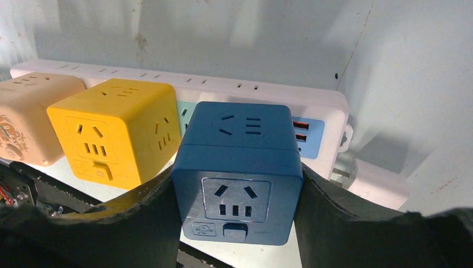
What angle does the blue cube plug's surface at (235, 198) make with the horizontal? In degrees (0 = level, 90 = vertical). 13 degrees
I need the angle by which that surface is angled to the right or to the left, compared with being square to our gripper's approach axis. left by 3 degrees
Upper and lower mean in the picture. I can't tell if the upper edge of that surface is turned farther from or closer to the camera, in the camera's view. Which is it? closer
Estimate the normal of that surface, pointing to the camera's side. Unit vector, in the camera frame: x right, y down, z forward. [-0.06, 0.58, -0.81]
